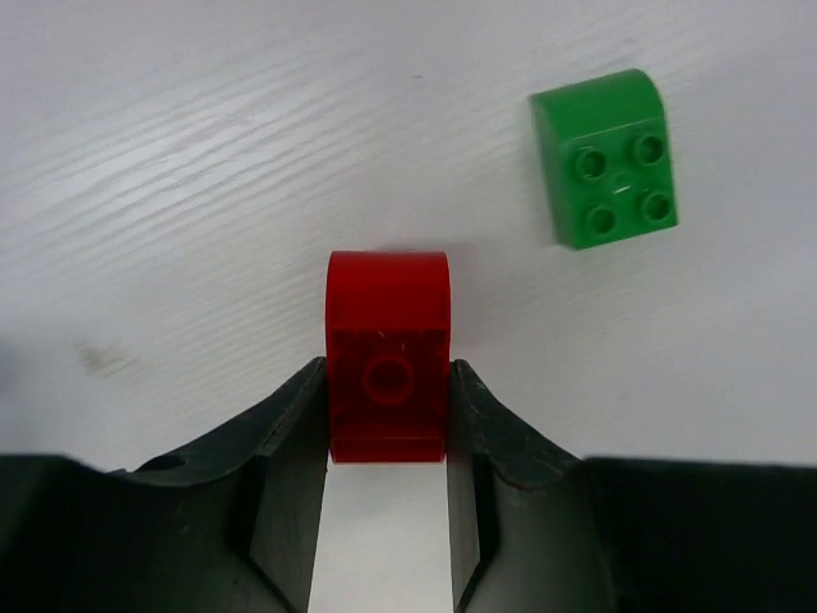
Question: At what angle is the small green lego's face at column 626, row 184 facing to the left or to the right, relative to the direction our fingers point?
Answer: Right by 3°

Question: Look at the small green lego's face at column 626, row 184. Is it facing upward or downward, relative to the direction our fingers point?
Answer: Up

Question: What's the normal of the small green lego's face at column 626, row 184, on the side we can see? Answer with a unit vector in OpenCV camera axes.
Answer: [0.04, 0.20, -0.98]

